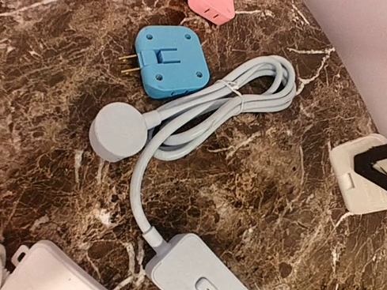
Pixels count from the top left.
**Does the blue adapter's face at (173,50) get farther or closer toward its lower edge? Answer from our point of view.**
Closer.

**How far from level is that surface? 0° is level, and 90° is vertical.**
0°.

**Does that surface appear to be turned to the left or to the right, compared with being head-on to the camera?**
To the right.

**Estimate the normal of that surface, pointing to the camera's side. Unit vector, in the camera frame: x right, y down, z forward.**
(0.38, -0.28, -0.88)

